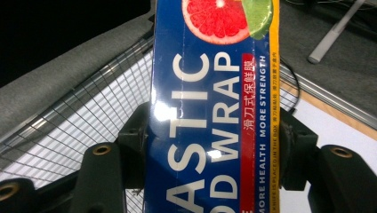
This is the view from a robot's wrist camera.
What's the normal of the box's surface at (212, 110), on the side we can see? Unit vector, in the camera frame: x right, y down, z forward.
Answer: [-0.01, -0.06, -1.00]
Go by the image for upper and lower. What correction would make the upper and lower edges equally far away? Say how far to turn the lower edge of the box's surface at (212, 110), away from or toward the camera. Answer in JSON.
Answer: {"turn": "away", "degrees": 2}
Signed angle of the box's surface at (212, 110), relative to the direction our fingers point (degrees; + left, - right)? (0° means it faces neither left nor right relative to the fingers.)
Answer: 1
